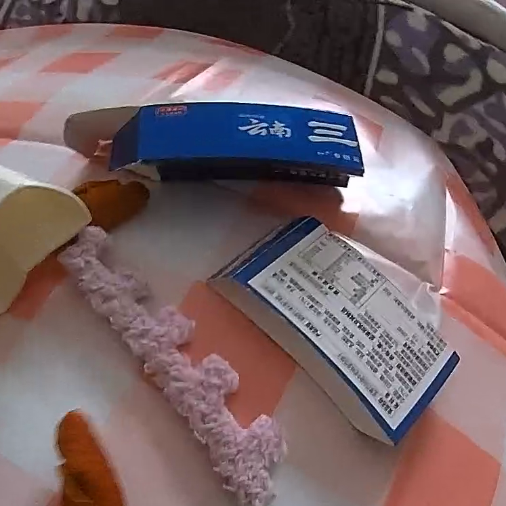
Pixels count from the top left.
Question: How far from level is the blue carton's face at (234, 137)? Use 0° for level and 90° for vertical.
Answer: 17°

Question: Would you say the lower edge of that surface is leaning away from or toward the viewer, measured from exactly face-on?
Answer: Toward

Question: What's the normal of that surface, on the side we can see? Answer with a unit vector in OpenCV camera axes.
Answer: (0.03, -0.42, -0.91)

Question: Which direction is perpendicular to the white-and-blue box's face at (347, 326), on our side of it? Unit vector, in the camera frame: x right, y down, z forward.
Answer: (0.10, -0.65, -0.76)

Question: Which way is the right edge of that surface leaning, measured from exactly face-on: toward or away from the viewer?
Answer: Away

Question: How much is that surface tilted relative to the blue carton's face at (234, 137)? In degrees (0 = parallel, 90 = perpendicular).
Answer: 16°

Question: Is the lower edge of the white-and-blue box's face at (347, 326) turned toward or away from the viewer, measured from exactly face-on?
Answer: Toward

